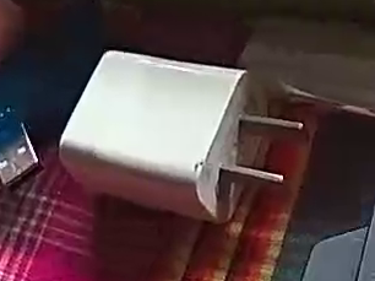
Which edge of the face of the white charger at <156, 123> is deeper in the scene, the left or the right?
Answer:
the left edge
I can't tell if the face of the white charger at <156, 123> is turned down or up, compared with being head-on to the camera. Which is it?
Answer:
up
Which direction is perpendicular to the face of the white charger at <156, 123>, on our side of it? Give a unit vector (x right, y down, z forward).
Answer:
x=-0.39, y=-0.51, z=-0.77
